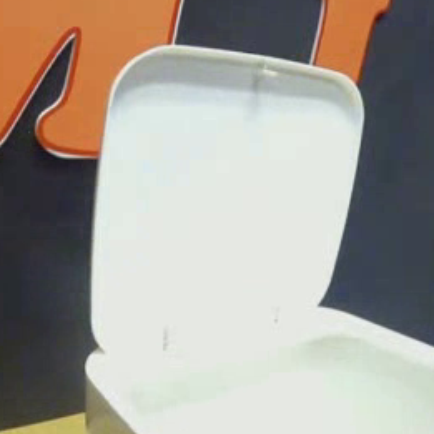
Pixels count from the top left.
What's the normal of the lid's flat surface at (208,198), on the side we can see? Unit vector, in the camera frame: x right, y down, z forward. x=0.56, y=0.29, z=-0.78
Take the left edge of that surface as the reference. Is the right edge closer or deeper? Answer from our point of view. deeper
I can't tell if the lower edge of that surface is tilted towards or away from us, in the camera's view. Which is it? away from us
